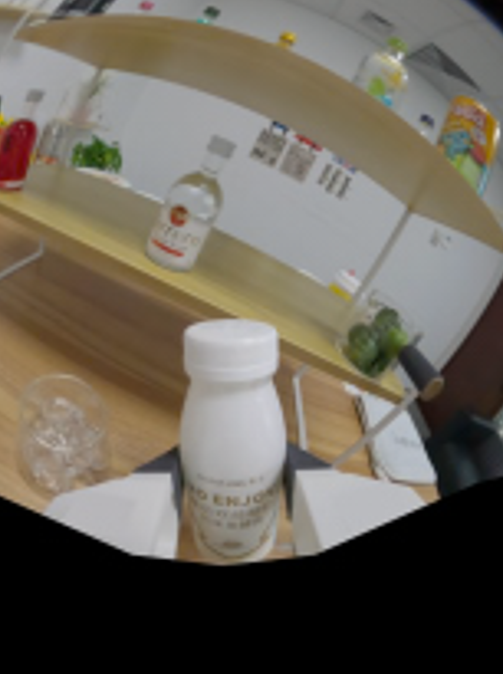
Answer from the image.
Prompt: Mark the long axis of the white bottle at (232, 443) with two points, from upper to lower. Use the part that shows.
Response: (227, 320) and (237, 561)

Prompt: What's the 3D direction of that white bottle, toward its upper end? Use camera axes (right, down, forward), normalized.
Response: [-0.03, -0.98, -0.19]

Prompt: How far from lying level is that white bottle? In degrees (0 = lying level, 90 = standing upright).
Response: 53 deg

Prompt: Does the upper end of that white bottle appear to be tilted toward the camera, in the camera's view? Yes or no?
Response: yes

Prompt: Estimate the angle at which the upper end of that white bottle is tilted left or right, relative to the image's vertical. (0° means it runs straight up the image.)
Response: left by 2 deg

